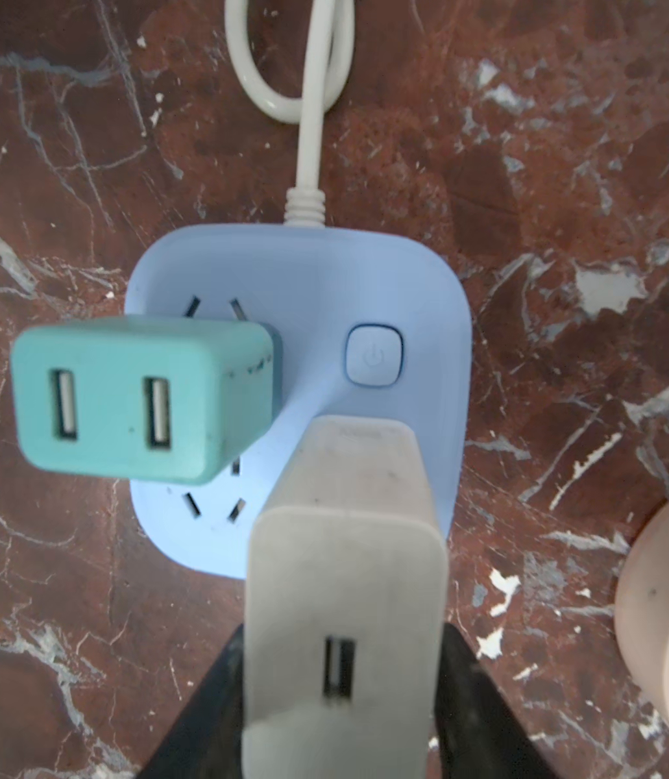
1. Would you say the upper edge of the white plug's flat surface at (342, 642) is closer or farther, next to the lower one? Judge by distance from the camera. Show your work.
Normal (right, down, forward): [-0.08, 0.15, -0.98]
Result: closer
